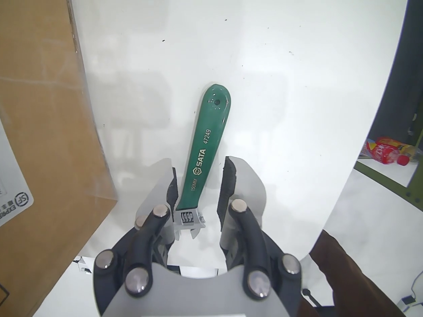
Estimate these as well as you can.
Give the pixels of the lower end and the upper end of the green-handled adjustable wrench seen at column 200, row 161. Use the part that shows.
column 181, row 235 and column 220, row 85

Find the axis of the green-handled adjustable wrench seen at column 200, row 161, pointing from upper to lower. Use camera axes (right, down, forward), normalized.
[-0.26, 0.92, 0.30]

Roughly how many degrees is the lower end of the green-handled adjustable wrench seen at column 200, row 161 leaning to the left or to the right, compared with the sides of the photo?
15° left

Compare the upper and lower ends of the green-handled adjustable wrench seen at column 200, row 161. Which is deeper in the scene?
Lower

